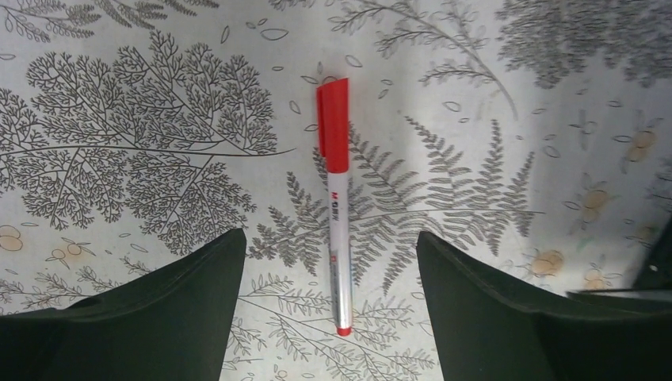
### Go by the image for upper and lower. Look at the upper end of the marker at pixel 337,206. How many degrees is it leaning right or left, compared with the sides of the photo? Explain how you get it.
Ends: upper 332,79; lower 343,336
Result: 3° left

